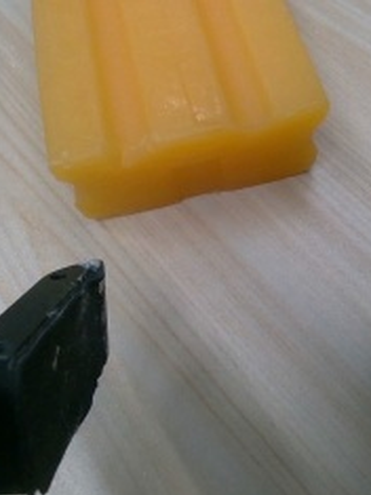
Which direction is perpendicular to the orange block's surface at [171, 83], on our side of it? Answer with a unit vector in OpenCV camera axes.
[-0.11, -0.37, -0.92]

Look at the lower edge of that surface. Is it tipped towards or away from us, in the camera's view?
towards

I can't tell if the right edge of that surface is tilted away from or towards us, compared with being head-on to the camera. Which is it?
towards

